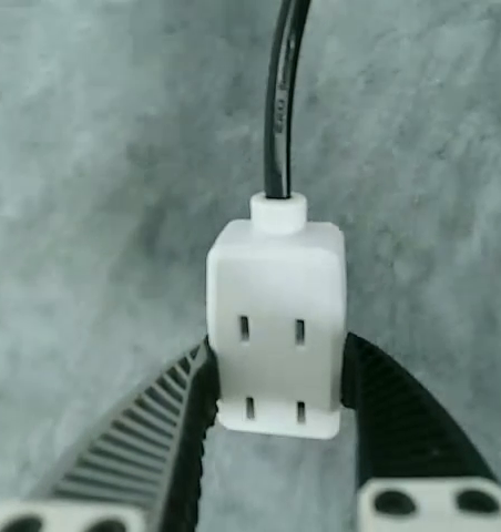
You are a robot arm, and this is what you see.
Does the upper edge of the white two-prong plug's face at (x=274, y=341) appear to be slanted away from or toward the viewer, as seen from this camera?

Toward

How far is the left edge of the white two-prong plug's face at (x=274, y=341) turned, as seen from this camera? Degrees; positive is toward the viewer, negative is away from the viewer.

-11

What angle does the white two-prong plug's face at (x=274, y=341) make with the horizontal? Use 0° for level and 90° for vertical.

9 deg

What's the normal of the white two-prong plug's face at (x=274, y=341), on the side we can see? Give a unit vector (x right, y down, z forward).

[-0.21, 0.31, -0.93]

